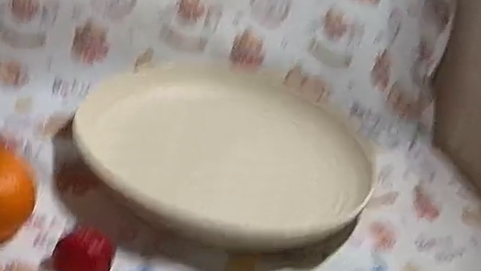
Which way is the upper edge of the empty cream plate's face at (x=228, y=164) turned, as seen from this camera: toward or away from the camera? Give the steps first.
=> Normal (right, down, forward): x=0.18, y=-0.84, z=-0.51
Result: Away from the camera.
